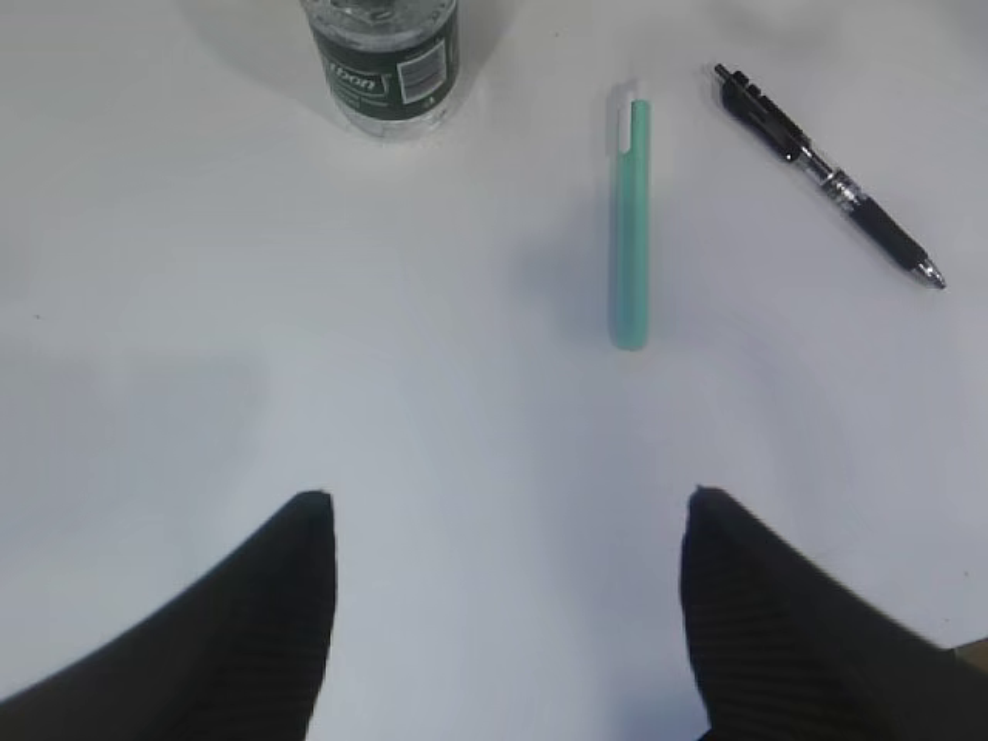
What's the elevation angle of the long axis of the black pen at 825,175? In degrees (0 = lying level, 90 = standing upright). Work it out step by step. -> Ends: left 712,70; right 944,287
Axis, right to left (right, down, forward): [-0.69, -0.72, 0.08]
Up: [0.04, -0.14, -0.99]
Result: 0 degrees
